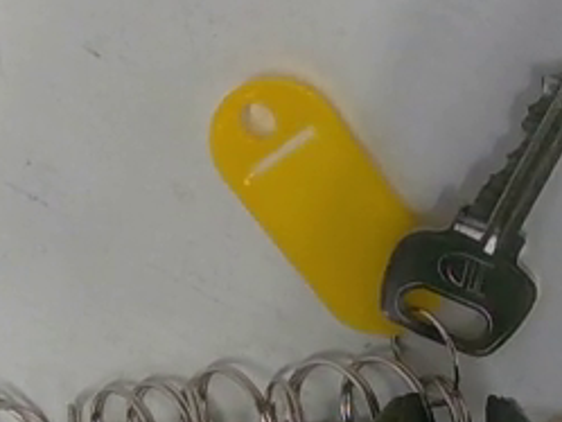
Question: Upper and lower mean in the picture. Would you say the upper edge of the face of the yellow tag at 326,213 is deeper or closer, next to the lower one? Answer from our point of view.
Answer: Closer.

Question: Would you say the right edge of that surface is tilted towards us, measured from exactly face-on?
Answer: Yes.

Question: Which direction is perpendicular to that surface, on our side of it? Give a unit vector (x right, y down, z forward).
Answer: x=-0.37, y=0.43, z=-0.83

